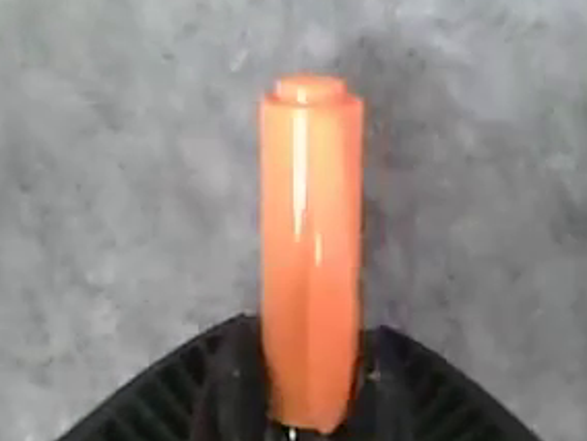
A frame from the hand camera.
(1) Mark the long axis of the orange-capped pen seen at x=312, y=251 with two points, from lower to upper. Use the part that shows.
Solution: x=314, y=434 and x=310, y=73
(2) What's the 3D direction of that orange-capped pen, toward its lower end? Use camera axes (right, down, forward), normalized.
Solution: (0.02, 0.94, 0.34)
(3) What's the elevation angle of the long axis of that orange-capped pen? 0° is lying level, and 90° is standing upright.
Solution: 5 deg.
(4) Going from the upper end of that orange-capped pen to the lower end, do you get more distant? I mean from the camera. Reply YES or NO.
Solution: YES
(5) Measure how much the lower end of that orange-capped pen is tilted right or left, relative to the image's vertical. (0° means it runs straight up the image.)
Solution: 1 deg right.
